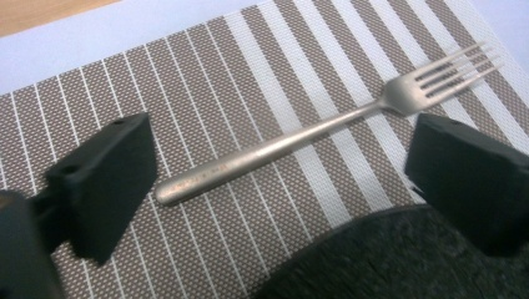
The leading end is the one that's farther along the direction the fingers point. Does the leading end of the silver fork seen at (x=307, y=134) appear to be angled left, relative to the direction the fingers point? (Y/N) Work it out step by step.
Ends: right (x=495, y=56); left (x=156, y=197)
Axis, left to right (right, down, forward): (0.91, -0.38, 0.15)
Fingers: (0.00, -0.30, 0.95)
Result: N
